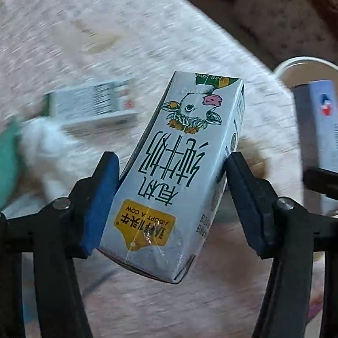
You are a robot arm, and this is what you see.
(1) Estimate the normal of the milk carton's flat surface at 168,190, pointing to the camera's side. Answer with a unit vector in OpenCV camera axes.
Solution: x=-0.14, y=-0.35, z=-0.93
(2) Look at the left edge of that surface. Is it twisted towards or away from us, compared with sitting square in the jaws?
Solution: away from us
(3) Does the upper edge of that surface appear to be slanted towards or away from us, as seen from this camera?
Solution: away from us
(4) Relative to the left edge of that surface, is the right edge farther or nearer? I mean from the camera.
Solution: nearer
